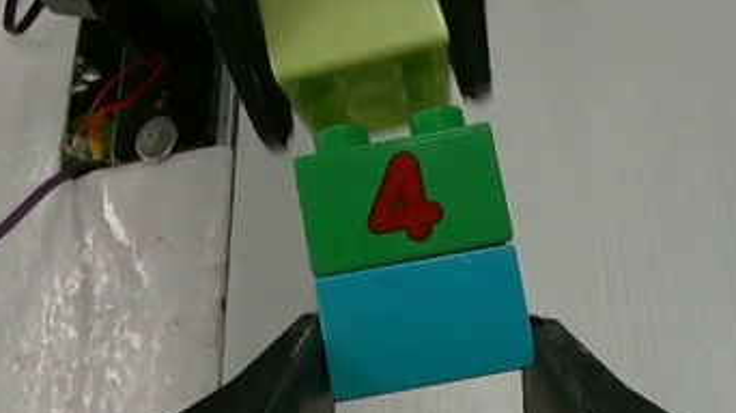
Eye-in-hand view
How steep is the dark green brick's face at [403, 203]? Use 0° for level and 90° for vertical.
25 degrees.
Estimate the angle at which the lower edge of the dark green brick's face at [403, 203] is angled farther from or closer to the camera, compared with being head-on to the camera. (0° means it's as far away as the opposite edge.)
9 degrees closer.
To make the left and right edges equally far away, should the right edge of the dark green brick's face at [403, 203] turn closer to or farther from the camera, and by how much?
Turn it 1 degree farther from the camera.
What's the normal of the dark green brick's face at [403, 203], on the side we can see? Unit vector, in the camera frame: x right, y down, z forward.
[-0.06, -0.15, -0.99]
